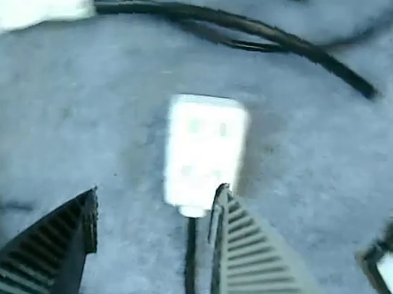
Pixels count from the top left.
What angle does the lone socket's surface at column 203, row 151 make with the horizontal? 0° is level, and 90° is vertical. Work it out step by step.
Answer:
Normal (right, down, forward): [0.02, 0.41, -0.91]
Up: [0.04, 0.44, -0.90]
Result: 2 degrees
